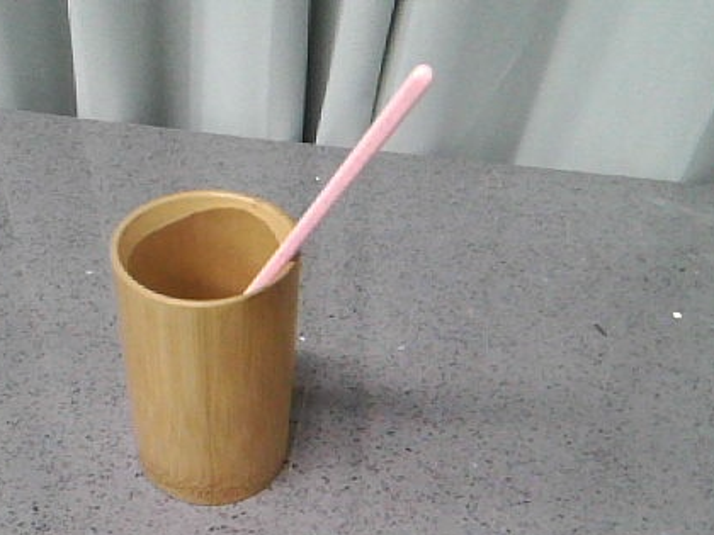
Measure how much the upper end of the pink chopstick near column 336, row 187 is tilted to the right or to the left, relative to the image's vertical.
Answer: 38 degrees right.
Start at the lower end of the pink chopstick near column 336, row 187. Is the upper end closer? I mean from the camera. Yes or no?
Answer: Yes.
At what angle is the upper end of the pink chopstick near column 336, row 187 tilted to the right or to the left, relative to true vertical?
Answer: 29 degrees right.
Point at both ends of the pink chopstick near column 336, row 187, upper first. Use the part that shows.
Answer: column 430, row 67 and column 250, row 296
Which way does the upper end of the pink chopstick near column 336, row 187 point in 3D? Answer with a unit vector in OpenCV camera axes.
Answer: x=0.57, y=-0.63, z=-0.53
